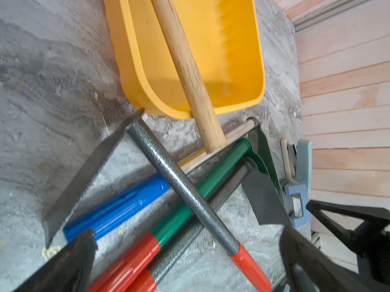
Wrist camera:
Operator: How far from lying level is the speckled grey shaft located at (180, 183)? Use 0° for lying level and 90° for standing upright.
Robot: 3°
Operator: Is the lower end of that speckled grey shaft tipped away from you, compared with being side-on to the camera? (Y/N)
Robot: Y
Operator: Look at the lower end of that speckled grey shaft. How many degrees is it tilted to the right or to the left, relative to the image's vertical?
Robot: right by 39°
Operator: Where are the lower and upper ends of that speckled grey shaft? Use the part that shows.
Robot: (237, 253) and (132, 123)
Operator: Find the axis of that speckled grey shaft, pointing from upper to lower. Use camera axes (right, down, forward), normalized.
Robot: x=0.55, y=0.72, z=0.42
